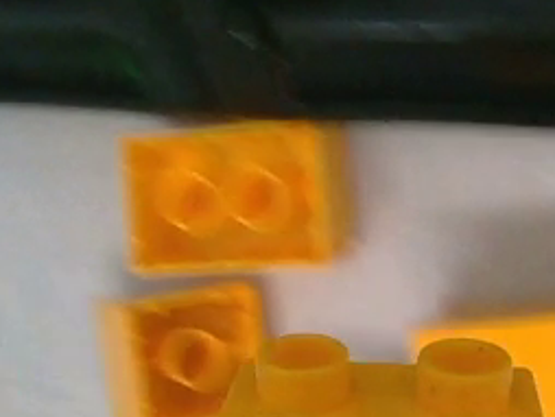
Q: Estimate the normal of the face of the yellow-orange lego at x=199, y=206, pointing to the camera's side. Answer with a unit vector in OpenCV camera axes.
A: (-0.36, 0.07, -0.93)
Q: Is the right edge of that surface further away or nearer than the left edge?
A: Nearer
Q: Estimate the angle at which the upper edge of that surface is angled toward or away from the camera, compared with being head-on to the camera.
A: 5 degrees toward
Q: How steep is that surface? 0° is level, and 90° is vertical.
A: 1 degree
